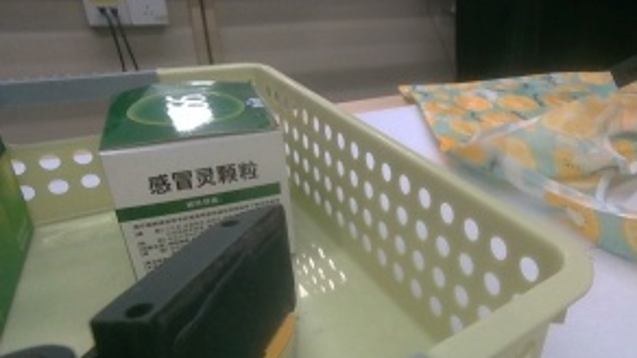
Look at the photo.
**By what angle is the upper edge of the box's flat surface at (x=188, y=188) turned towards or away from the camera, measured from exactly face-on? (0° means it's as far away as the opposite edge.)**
24° towards

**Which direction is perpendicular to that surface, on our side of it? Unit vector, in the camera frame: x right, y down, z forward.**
(0.28, 0.39, -0.88)

